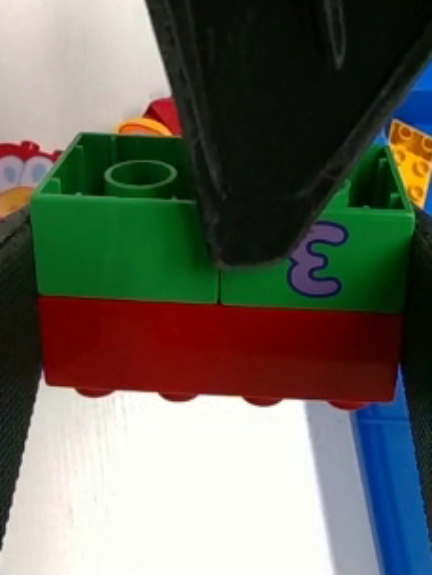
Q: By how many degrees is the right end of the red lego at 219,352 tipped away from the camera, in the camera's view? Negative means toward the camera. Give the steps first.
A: Ends: right 400,363; left 35,340
Axis, left to right (right, down, forward): [1.00, 0.07, -0.06]
Result: -3
